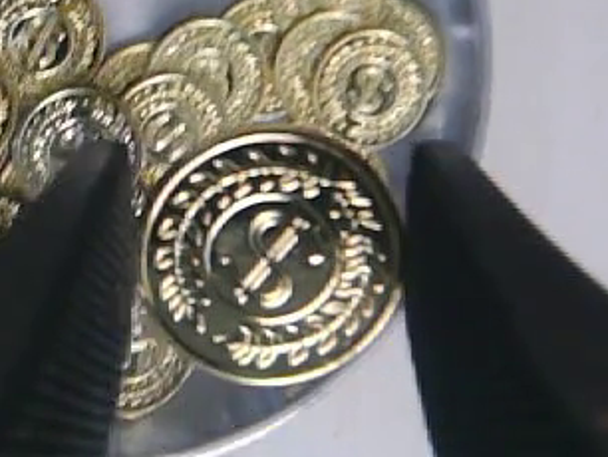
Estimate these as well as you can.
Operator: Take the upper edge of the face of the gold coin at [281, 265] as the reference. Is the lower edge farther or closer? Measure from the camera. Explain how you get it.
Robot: Normal (right, down, forward): x=0.01, y=0.26, z=-0.97
Result: Farther.
